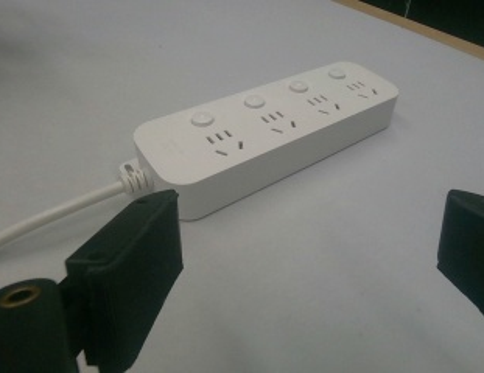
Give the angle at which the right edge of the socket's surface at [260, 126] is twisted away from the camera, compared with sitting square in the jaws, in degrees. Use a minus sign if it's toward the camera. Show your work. Normal (right, down, forward): (0.01, -0.70, -0.71)
Line between the fingertips: (1.00, 0.01, -0.08)
Result: 4
